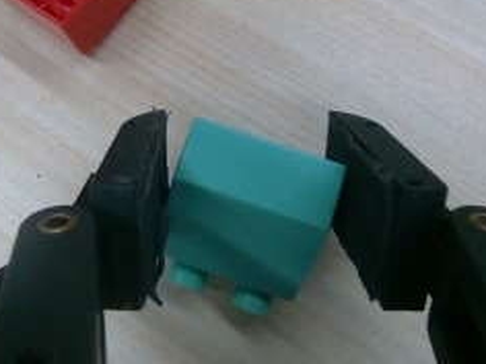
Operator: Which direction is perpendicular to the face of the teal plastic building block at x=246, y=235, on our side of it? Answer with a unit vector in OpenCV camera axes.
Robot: (-0.11, 0.44, -0.89)
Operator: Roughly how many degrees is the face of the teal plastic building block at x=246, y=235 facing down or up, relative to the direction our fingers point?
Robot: 0°
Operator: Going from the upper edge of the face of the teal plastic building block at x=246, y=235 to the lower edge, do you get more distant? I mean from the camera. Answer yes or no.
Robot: yes
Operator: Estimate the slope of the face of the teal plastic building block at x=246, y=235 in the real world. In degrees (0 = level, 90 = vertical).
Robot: 34°
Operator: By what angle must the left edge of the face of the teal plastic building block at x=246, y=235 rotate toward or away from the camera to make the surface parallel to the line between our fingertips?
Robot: turn it toward the camera by 10°
